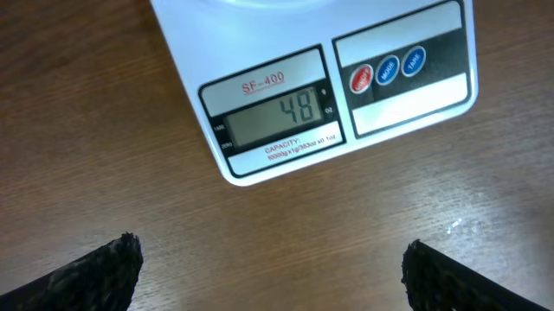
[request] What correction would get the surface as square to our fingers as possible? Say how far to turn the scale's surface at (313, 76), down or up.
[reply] Turn it down by 8°
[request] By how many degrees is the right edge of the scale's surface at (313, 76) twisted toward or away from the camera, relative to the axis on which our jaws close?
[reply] Away from the camera by 4°
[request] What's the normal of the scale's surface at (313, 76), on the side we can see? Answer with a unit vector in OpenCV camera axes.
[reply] x=0.06, y=0.32, z=-0.95
